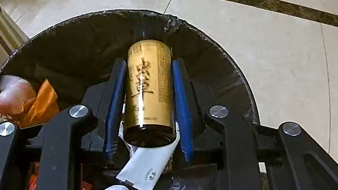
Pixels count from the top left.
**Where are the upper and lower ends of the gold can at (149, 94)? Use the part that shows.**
(149, 40) and (150, 147)

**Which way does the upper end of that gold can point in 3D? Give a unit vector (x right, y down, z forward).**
x=-0.05, y=-0.95, z=0.32

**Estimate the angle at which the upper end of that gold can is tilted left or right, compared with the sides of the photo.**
left by 1°

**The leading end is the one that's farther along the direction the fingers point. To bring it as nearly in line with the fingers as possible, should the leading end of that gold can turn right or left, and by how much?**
turn it right by 1°

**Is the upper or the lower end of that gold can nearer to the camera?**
lower

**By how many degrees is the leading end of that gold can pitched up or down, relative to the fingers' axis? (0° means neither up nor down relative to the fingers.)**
up by 35°

